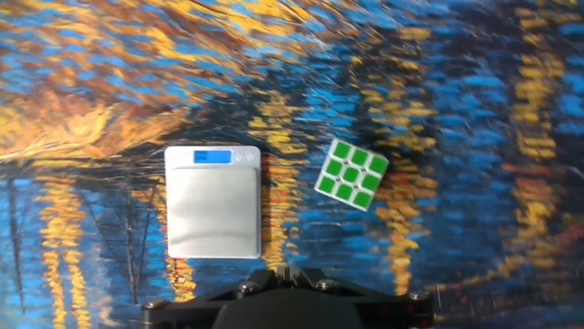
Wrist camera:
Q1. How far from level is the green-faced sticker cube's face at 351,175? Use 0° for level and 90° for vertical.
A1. 8 degrees.

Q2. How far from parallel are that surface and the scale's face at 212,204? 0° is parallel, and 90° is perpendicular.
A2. 9 degrees.

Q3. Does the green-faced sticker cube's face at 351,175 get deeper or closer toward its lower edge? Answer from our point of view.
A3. Deeper.

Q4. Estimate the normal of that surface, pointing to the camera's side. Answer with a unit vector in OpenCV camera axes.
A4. x=0.01, y=0.24, z=-0.97

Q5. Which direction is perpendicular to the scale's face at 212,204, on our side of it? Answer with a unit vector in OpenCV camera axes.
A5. x=-0.07, y=0.12, z=-0.99

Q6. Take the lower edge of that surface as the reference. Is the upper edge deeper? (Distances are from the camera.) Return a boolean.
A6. False

